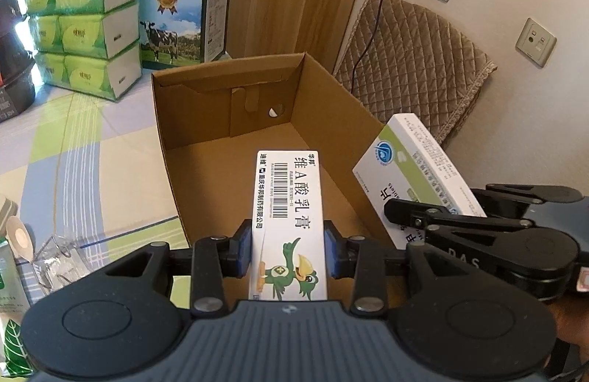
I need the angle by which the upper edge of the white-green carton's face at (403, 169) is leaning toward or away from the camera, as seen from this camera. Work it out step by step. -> Normal (right, down, forward): x=-0.86, y=0.14, z=-0.48
Result: Toward the camera by 8°.
